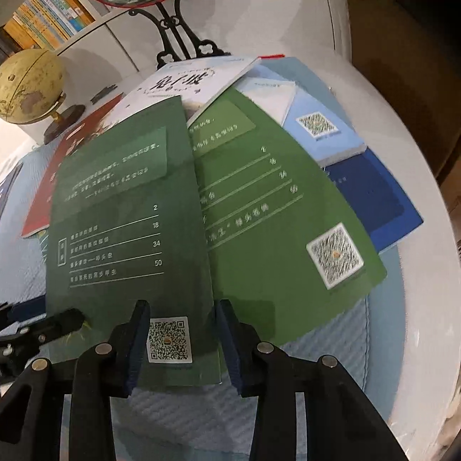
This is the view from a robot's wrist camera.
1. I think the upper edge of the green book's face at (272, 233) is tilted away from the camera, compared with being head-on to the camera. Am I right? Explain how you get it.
Normal (right, down, forward): (-0.16, -0.32, -0.94)
Result: Yes
